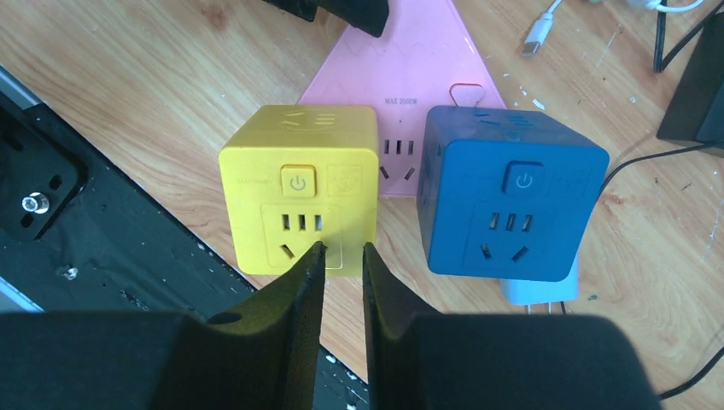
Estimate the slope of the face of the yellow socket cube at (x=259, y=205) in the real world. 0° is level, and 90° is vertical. 16°
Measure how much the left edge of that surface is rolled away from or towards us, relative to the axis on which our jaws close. 1° away from us
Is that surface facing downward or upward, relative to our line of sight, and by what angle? 30° downward
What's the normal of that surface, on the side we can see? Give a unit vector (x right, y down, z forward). x=-0.02, y=0.49, z=-0.87
